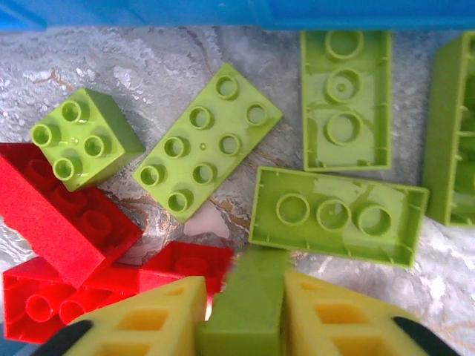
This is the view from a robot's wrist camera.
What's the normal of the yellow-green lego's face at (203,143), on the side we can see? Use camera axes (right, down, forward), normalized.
x=-0.14, y=0.12, z=-0.98
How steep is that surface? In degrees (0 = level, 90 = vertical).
1°
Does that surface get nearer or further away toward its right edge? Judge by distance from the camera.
nearer
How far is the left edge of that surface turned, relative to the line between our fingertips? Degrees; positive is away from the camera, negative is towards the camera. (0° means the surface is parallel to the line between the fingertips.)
8
